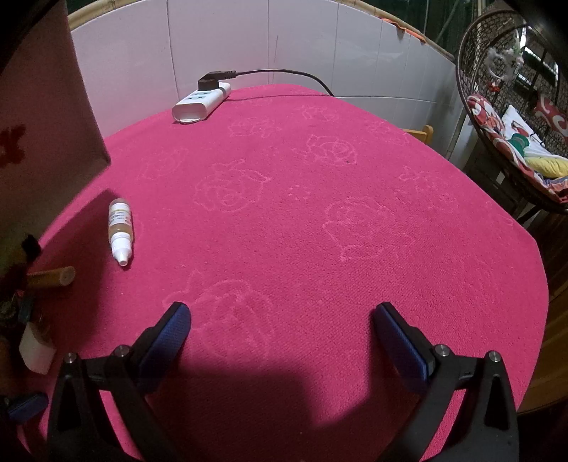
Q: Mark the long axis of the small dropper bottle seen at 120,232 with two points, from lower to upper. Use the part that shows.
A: 123,266 and 119,198
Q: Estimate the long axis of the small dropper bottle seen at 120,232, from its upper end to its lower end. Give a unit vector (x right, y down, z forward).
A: x=0.47, y=0.76, z=-0.44
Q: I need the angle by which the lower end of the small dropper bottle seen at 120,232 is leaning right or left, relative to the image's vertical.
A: 3 deg right
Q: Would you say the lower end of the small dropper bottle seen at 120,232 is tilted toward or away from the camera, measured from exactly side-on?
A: toward the camera
